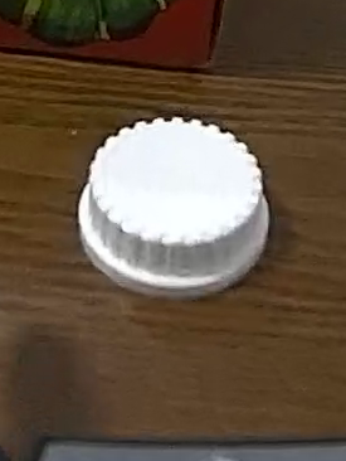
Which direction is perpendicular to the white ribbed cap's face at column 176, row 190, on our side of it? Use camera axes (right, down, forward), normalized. [0.02, -0.63, -0.77]
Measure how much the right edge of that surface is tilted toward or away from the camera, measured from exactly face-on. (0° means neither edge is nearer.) 2 deg away
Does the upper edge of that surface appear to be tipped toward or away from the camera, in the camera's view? away
